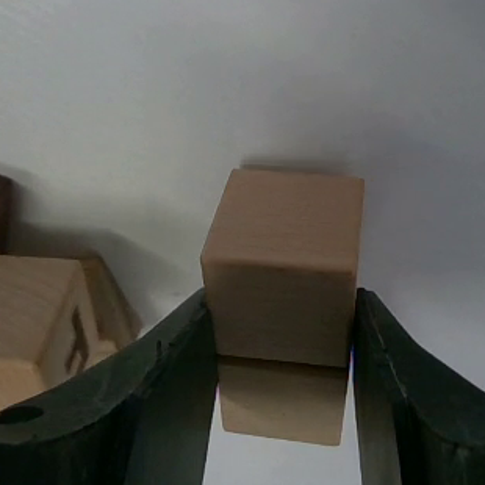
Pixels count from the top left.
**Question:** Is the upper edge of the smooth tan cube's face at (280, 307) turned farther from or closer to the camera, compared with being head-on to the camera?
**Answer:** closer

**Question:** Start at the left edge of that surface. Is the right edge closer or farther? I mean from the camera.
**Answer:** closer

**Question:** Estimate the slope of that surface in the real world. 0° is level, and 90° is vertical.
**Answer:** 5°

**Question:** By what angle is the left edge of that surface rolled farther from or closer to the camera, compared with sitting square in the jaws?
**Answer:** farther by 5°

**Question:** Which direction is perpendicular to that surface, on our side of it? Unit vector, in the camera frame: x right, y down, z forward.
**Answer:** x=-0.18, y=0.65, z=-0.74

